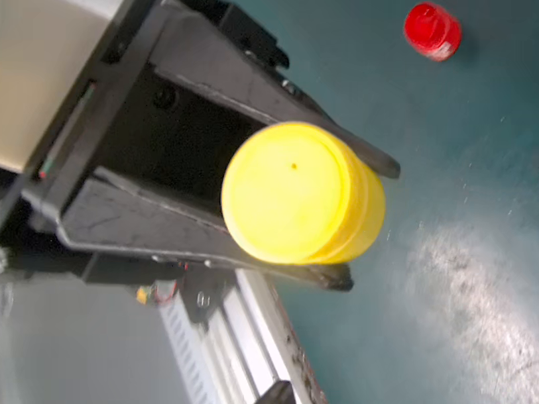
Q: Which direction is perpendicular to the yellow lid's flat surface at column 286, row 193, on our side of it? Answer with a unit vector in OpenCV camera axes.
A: x=-0.47, y=-0.14, z=-0.87
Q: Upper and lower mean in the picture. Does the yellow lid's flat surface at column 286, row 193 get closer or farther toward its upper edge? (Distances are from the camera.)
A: Farther
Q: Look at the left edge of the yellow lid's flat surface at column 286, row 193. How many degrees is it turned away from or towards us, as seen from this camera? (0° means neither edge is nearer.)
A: Away by 27 degrees
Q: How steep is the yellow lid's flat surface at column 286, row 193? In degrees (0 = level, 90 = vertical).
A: 23 degrees
